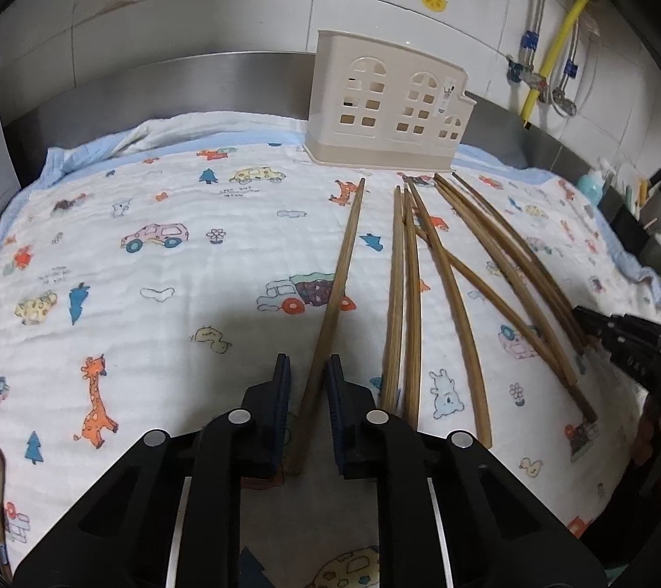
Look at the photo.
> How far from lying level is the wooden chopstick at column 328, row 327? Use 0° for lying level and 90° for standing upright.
0 degrees.
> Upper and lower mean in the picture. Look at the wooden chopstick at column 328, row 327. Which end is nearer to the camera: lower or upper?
Lower.
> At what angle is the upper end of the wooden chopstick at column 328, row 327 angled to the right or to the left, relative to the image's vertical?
14 degrees right.
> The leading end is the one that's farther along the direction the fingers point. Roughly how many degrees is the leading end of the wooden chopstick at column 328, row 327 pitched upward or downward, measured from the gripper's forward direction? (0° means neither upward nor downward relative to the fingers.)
35 degrees up.
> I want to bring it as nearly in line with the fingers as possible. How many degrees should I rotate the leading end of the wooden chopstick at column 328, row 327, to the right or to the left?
Turn it 17 degrees left.
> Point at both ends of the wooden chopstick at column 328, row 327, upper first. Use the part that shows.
column 362, row 177 and column 289, row 474
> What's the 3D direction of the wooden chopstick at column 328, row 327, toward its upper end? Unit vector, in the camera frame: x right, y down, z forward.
x=0.19, y=-0.75, z=0.63
